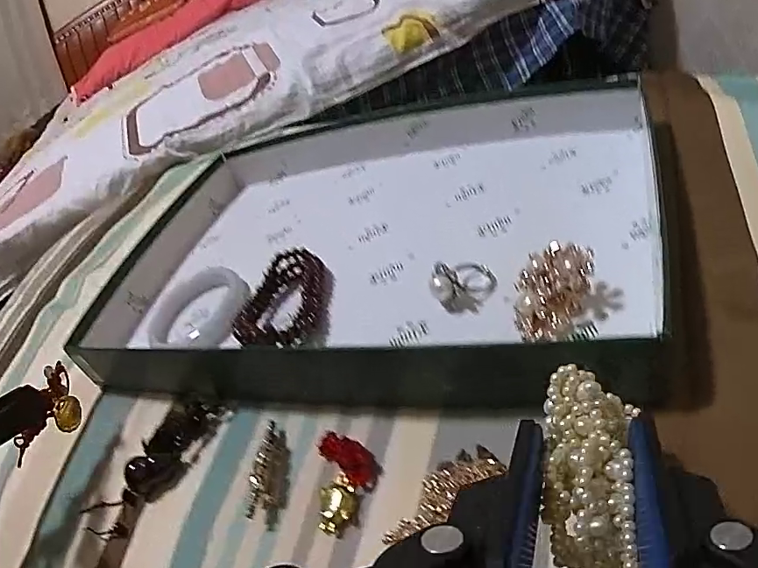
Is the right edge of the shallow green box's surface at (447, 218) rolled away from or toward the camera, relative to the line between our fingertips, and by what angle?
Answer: Toward by 7°.
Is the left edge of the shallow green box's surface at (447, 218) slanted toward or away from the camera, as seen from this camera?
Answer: Away.
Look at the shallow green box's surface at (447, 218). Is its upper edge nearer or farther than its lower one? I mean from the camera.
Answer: Farther.
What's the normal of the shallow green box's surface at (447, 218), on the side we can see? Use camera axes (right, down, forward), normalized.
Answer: x=-0.37, y=-0.73, z=-0.58
